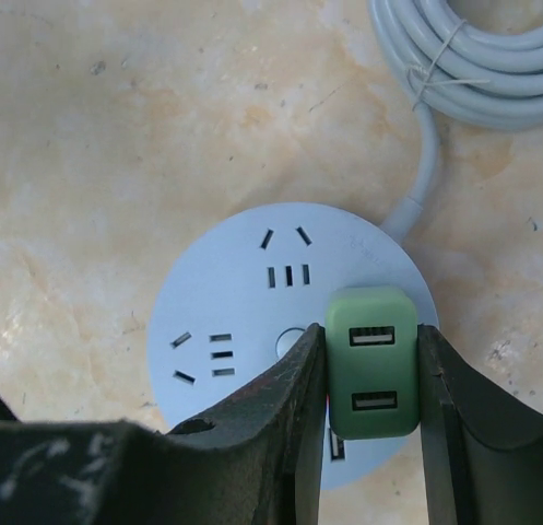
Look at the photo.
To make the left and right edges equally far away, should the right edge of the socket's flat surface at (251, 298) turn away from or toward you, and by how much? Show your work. Normal (right, down, forward): (-0.23, -0.01, -0.97)
Result: Turn it away from me by 16°.
